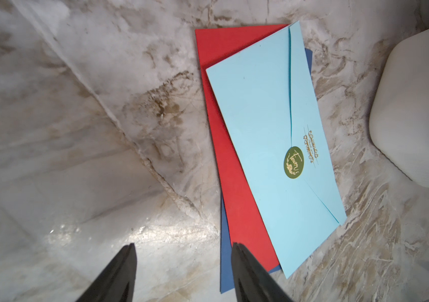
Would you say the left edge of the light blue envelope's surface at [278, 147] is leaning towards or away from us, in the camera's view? Towards us.
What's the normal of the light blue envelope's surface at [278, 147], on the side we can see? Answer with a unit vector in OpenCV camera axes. (0.52, 0.06, -0.85)
